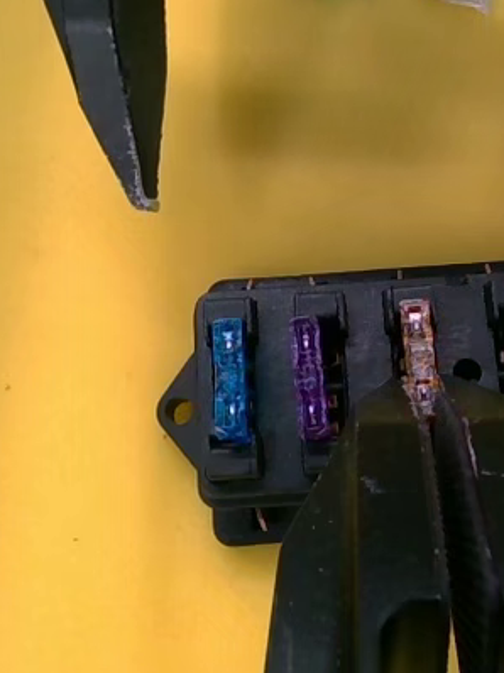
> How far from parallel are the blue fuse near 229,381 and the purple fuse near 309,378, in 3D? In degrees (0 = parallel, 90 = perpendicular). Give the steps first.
Ends: lower 231,444; upper 228,318
Axis, upper to lower (right, down, forward): x=0.04, y=0.94, z=-0.35
Other ends: upper 303,316; lower 315,441
Other axis, lower to upper: x=-0.07, y=-0.95, z=0.30
Result: 3°
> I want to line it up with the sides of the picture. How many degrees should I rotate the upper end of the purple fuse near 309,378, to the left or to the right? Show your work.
Ends: upper 303,316; lower 315,441
Result: turn it right by 6°
